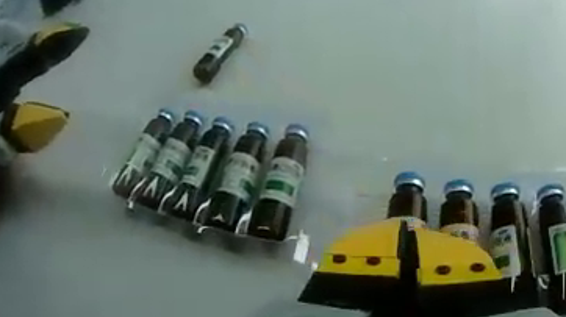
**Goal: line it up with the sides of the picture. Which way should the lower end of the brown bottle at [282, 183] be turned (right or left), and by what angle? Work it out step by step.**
Ends: lower [265, 240]; upper [302, 126]
Result: turn it right by 18 degrees

